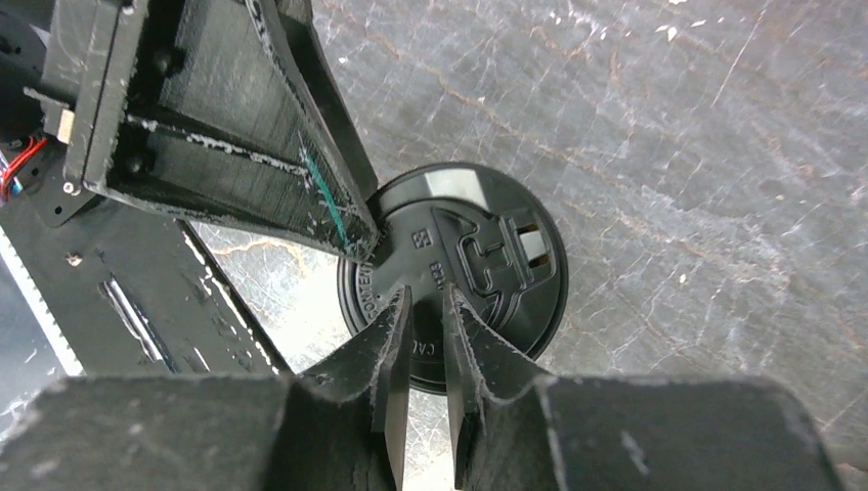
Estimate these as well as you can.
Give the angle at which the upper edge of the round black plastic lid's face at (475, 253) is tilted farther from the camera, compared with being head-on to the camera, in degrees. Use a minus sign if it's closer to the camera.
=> 9
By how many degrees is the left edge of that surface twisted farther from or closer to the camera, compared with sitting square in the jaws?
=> Farther by 9 degrees.
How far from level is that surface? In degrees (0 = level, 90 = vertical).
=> 1 degree.
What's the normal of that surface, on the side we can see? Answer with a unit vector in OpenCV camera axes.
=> (-0.15, -0.17, -0.97)
